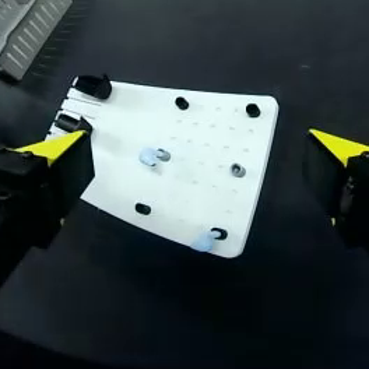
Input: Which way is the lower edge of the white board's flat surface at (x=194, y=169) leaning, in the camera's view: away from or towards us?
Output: Towards
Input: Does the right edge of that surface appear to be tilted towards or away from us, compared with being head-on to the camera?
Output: Towards
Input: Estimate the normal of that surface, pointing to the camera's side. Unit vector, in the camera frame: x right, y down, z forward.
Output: x=-0.42, y=-0.23, z=-0.88
